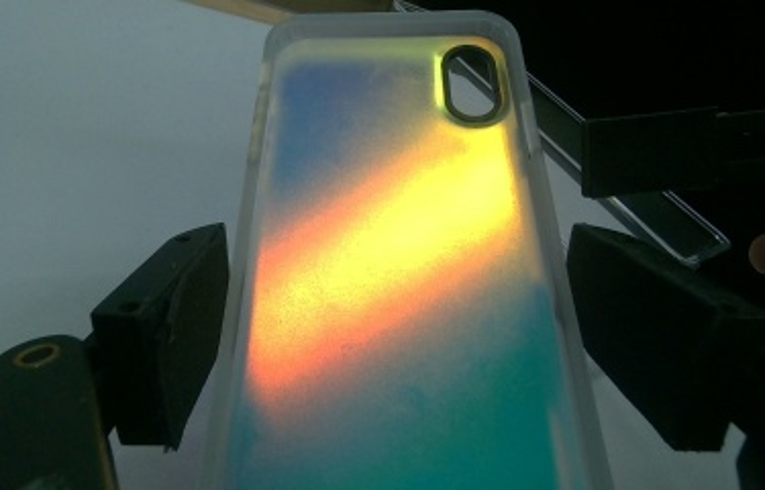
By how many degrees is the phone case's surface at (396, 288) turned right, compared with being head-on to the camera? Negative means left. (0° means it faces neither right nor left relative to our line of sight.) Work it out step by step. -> Normal (right, down, forward): x=0.02, y=-0.46, z=-0.89
Result: 3
